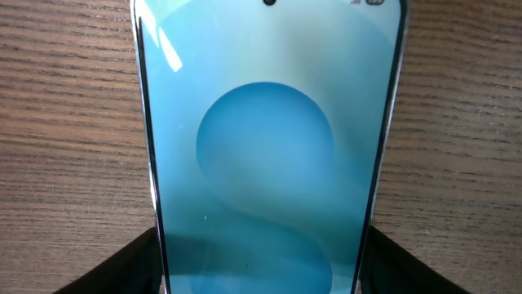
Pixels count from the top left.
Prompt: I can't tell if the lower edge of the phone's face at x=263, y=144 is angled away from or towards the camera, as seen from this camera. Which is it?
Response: Away from the camera.

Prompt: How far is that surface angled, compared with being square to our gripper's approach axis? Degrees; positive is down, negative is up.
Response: -9

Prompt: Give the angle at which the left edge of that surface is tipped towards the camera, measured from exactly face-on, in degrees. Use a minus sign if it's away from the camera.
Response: 3

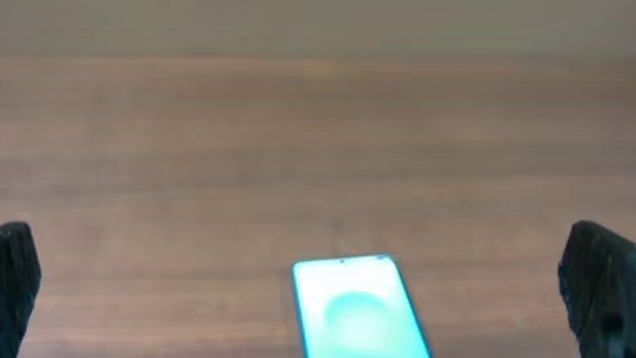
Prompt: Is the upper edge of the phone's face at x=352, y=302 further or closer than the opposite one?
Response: Further.

